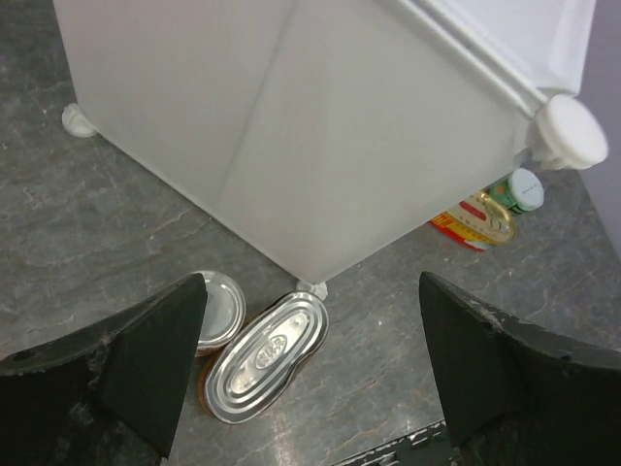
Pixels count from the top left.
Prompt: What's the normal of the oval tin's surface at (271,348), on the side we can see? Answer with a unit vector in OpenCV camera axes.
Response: (0.47, -0.19, -0.86)

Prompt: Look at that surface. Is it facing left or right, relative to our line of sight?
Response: right

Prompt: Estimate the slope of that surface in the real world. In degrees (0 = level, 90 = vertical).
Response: 10 deg

